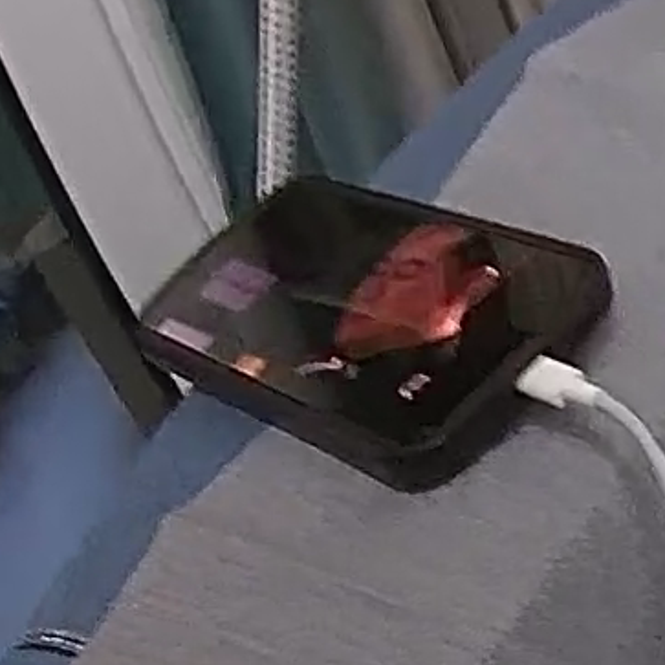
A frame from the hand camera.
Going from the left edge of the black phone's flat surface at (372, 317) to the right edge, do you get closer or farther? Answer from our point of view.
Closer.
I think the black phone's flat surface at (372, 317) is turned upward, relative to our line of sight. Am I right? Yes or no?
Yes.
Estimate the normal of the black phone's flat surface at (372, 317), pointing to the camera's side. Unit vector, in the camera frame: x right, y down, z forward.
x=-0.43, y=-0.74, z=-0.52
